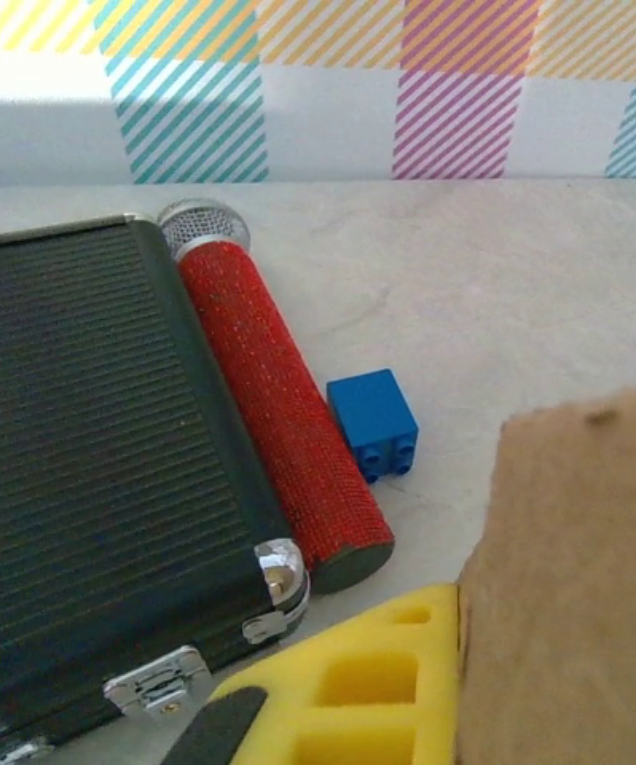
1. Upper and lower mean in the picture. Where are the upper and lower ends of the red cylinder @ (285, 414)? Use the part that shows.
(202, 243) and (366, 576)
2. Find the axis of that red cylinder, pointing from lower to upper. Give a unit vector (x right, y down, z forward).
x=-0.38, y=-0.73, z=0.57
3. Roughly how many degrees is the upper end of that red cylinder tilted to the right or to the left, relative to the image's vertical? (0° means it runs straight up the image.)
26° to the left
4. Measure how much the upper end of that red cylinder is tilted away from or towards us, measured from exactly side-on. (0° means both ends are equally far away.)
36° away from us
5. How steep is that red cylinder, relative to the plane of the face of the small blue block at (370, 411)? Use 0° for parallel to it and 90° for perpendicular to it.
2°
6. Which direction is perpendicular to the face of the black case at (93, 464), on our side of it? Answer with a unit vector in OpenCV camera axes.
x=-0.02, y=-0.63, z=-0.78
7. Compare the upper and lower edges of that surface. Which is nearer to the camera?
the lower edge
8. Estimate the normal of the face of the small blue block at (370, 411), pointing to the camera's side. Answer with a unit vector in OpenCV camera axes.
x=-0.01, y=-0.64, z=-0.77
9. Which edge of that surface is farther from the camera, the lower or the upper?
the upper edge
